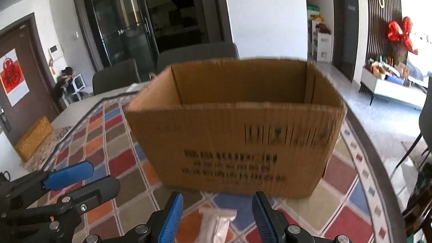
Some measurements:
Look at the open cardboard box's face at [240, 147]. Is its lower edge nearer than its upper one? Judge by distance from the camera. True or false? false
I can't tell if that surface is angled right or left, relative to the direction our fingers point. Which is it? left
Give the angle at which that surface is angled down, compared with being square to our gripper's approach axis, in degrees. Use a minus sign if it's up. 33
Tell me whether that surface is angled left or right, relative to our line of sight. left
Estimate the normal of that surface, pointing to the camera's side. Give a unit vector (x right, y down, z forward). x=-0.22, y=0.61, z=-0.76
